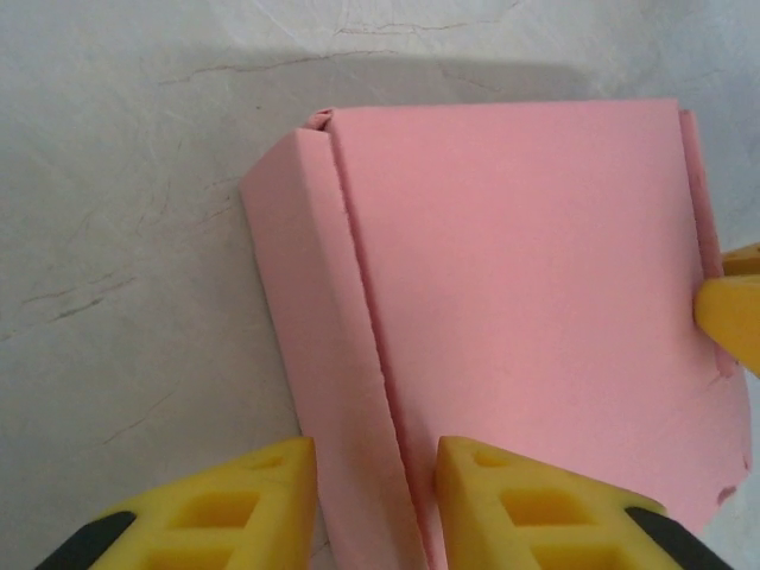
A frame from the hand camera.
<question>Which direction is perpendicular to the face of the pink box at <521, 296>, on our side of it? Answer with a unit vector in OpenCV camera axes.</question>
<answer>(0.55, -0.05, -0.84)</answer>
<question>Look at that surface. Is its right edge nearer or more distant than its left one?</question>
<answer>more distant</answer>
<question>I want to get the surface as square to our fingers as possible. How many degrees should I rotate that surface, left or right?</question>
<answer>turn it left by 36 degrees</answer>
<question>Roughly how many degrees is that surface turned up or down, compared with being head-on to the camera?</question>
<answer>up by 3 degrees</answer>
